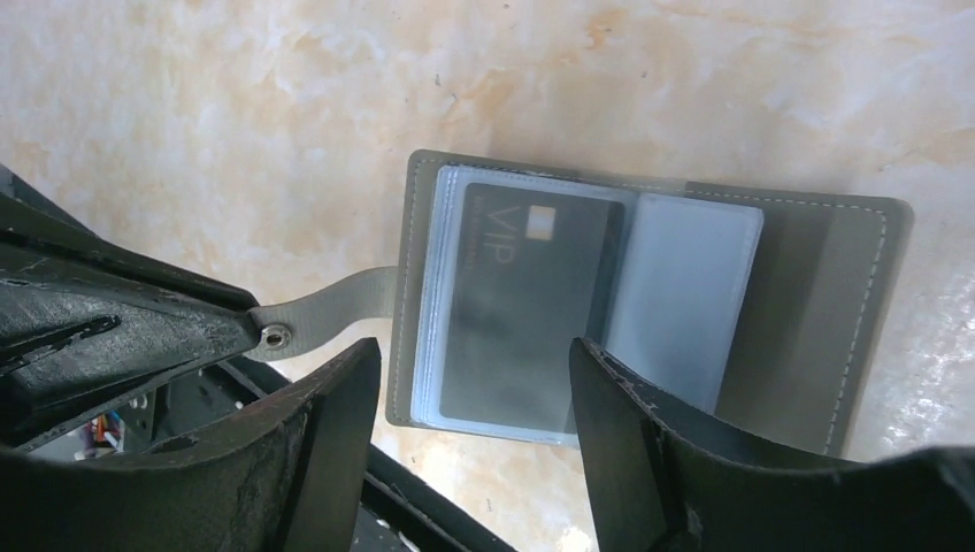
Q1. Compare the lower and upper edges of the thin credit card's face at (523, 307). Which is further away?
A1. Lower.

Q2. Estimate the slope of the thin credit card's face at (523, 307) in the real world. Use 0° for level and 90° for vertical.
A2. 23 deg.

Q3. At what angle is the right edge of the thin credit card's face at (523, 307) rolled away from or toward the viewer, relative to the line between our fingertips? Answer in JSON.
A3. {"direction": "toward", "degrees": 9}

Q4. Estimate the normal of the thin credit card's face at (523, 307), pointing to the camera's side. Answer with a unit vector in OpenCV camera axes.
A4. (-0.14, 0.20, -0.97)

